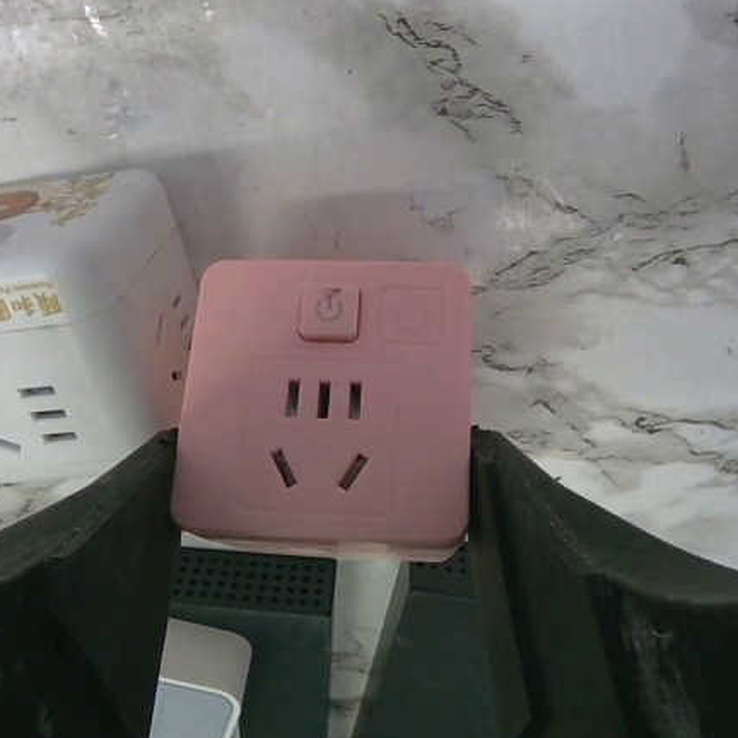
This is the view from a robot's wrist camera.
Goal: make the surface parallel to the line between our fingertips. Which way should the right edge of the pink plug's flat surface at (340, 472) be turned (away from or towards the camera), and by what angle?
Turn it away from the camera by 1°
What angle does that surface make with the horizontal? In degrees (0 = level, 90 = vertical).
48°
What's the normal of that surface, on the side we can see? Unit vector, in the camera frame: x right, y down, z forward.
[-0.03, -0.24, -0.97]
